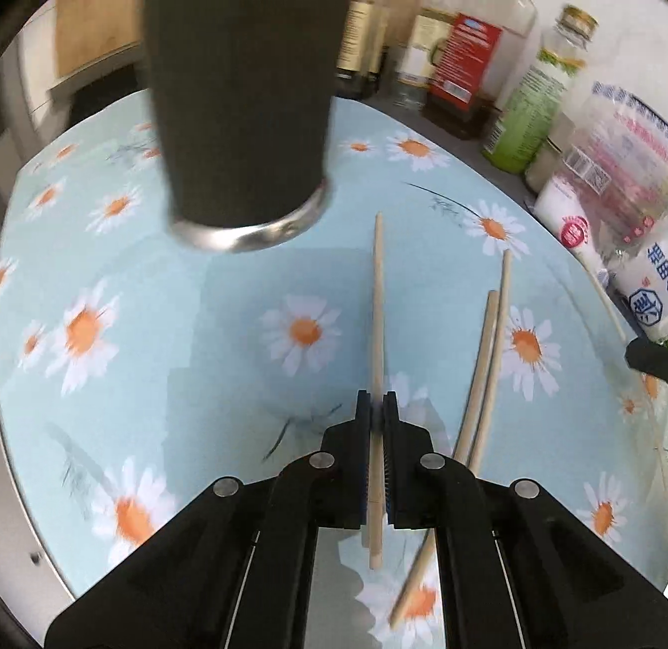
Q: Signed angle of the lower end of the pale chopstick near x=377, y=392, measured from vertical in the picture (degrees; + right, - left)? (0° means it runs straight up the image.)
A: -1
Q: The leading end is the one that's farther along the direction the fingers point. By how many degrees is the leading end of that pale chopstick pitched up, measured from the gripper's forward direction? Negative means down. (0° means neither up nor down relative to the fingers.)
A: 43
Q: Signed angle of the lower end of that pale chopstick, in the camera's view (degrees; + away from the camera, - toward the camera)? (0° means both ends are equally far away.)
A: -28
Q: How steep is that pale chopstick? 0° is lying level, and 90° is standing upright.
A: 4°
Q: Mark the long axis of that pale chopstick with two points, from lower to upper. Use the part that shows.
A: x=374, y=569 and x=378, y=212
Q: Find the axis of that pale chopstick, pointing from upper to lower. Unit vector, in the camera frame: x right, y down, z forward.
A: x=-0.08, y=0.85, z=-0.53
